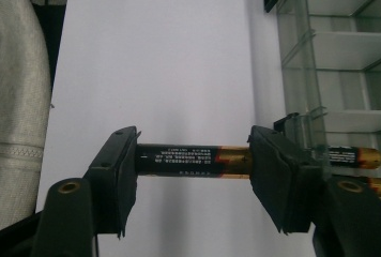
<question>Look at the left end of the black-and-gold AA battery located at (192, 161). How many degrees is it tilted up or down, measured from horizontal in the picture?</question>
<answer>2° up</answer>
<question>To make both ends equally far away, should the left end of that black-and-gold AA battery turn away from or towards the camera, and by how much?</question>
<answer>Turn it 5° away from the camera</answer>
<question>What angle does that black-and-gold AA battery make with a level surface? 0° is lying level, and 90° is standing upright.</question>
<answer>1°</answer>
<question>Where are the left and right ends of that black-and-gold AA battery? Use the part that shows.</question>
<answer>(135, 159) and (251, 163)</answer>
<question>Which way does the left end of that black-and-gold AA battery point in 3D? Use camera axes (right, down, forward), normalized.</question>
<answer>[-1.00, -0.03, -0.07]</answer>
